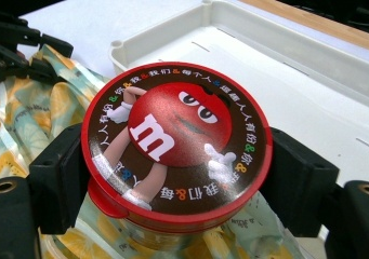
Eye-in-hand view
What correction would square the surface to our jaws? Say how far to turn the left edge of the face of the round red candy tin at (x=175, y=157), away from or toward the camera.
turn it 1 deg toward the camera
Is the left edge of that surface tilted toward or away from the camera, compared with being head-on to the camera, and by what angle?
6 deg toward
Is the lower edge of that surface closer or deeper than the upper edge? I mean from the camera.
closer
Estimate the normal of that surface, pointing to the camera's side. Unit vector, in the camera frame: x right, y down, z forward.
[0.12, -0.52, -0.85]
